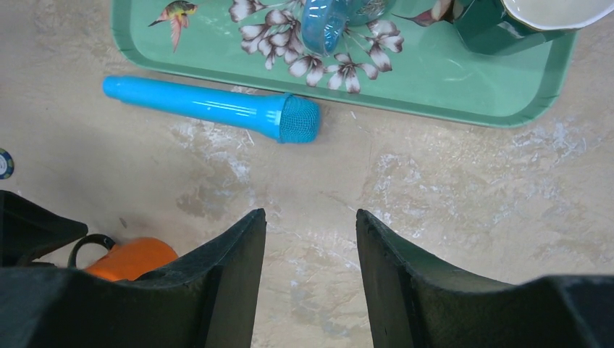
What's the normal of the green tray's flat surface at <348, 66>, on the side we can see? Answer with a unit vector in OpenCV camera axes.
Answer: [-0.16, 0.15, -0.98]
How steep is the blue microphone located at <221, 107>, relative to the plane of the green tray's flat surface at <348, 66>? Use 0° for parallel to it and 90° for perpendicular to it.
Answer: 6°
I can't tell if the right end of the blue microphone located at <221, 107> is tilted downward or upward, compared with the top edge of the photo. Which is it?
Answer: downward
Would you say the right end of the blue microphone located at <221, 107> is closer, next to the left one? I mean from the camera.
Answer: yes
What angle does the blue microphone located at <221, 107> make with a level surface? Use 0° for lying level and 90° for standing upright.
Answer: 6°
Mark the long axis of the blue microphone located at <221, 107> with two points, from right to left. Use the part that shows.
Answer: <319, 126> and <102, 84>
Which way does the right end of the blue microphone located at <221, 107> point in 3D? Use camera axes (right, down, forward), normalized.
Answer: [0.95, 0.22, -0.23]
